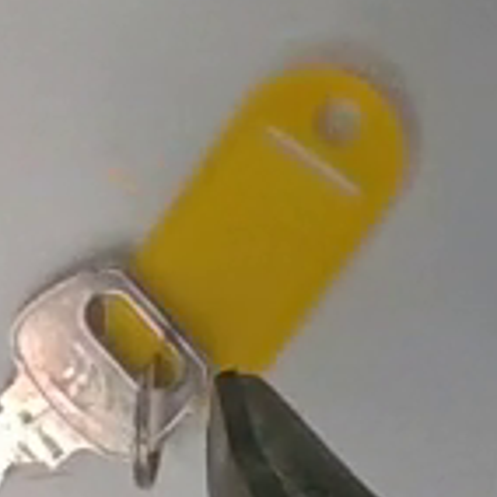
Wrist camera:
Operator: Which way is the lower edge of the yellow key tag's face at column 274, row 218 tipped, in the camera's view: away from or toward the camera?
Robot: away
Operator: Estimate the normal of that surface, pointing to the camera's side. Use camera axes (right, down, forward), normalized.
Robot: (0.04, 0.22, -0.98)
